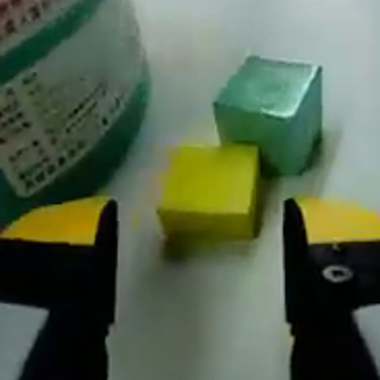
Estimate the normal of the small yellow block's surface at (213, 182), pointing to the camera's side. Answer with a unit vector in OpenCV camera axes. (-0.18, -0.56, -0.81)
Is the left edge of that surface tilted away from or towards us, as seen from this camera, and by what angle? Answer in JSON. {"direction": "away", "degrees": 10}
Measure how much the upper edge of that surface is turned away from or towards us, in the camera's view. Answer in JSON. {"direction": "away", "degrees": 35}
